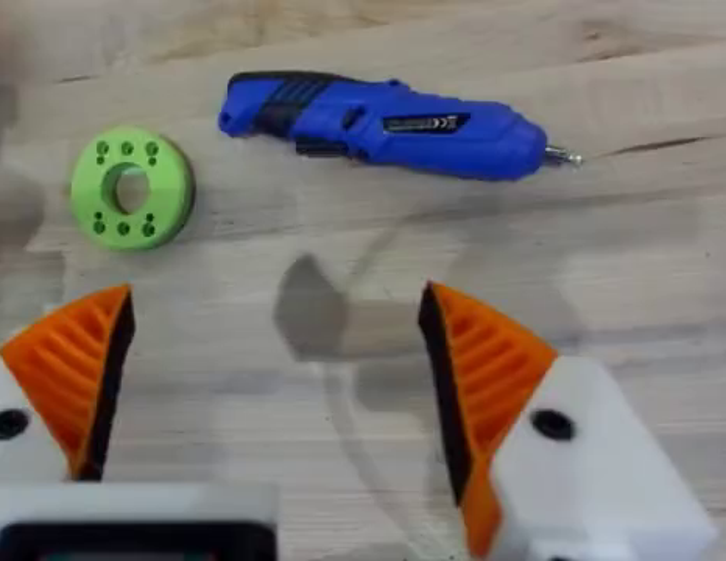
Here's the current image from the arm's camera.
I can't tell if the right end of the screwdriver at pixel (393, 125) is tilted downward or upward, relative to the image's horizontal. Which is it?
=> Down.
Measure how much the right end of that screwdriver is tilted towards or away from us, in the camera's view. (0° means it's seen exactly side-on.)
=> 6° towards.
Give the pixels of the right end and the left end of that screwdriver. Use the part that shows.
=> (581, 161) and (222, 92)
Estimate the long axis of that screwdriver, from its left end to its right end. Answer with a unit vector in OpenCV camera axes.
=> (0.96, 0.25, -0.08)
